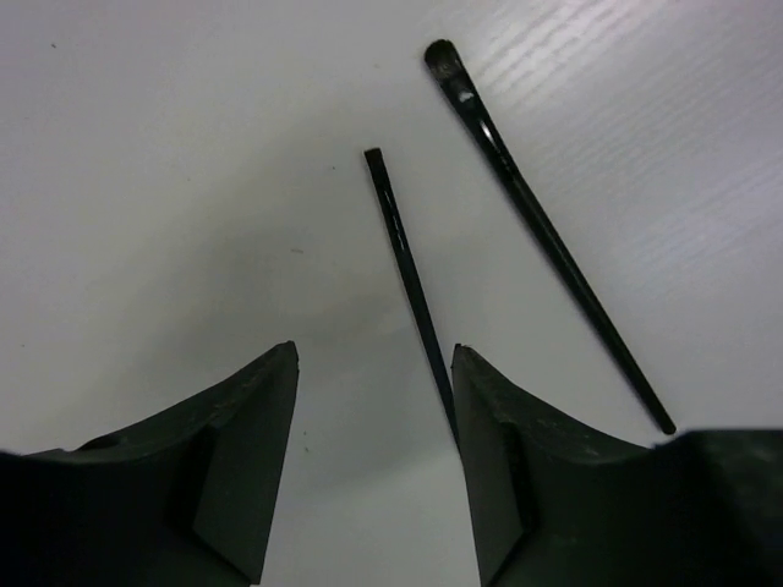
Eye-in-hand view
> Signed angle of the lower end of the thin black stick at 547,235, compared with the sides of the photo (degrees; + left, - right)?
-32
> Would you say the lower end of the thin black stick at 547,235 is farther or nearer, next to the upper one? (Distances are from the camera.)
farther
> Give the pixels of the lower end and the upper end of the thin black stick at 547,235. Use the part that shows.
670,434 and 429,46
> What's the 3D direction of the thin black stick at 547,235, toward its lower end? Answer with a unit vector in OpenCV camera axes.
(0.58, 0.78, 0.23)
